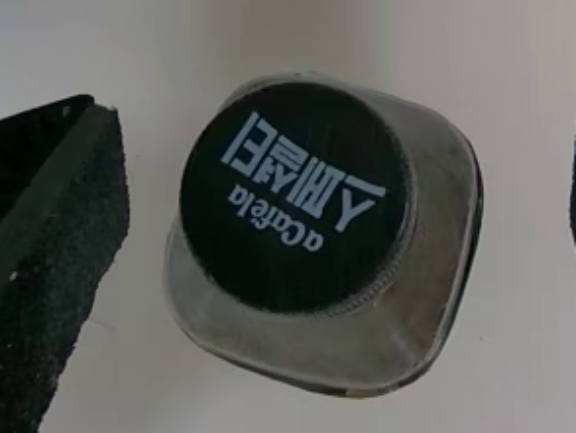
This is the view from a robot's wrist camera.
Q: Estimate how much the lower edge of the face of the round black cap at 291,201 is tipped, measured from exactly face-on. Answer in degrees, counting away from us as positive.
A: -4
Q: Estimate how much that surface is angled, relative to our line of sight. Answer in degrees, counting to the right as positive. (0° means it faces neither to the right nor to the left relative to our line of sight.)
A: -8
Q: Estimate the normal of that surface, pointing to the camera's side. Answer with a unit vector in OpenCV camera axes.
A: x=-0.14, y=-0.06, z=-0.99
